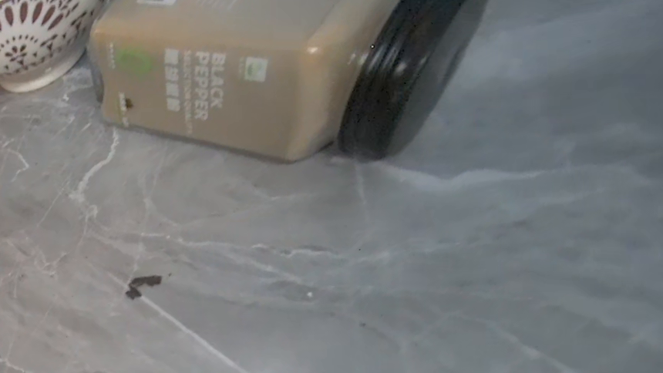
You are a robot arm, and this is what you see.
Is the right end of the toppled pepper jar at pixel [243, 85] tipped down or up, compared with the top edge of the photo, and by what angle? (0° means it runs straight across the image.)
down by 4 degrees
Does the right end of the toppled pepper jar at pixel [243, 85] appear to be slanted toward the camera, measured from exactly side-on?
yes
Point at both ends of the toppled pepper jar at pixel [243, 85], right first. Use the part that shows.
[440, 98] and [84, 73]
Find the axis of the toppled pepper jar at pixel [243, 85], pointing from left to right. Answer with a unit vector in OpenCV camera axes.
(0.93, 0.30, -0.22)
